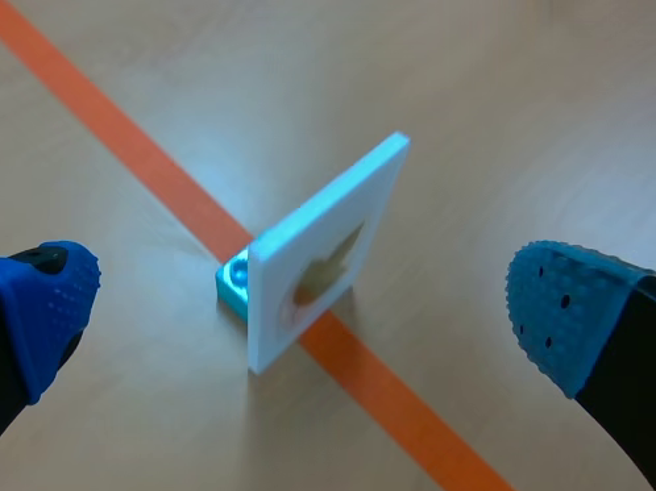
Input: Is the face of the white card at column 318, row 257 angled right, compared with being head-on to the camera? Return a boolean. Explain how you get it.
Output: Normal (right, down, forward): [0.74, 0.61, -0.28]
Result: True
